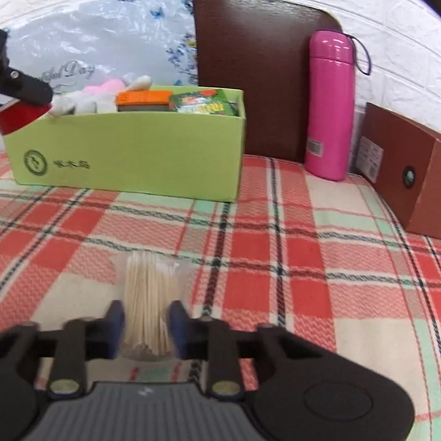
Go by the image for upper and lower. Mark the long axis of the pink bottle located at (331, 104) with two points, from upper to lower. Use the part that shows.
(330, 31) and (322, 178)
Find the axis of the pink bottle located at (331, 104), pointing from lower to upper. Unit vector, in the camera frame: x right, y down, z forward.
x=0.07, y=-0.88, z=-0.47
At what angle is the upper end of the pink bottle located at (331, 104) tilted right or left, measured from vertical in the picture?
right by 3°
